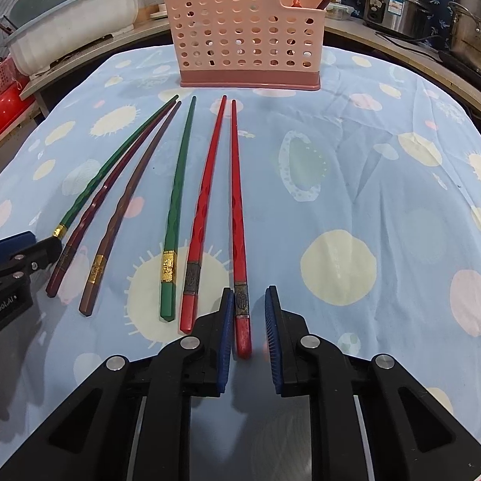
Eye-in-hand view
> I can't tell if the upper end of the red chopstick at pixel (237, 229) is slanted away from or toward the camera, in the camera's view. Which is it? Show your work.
Ends: upper (233, 100); lower (244, 358)
Axis, lower to upper (right, down, forward): x=-0.04, y=-0.85, z=0.52
Result: Away
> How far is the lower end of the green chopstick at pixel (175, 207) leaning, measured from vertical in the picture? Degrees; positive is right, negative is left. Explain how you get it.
Ends: lower (166, 321); upper (194, 96)
Result: -7
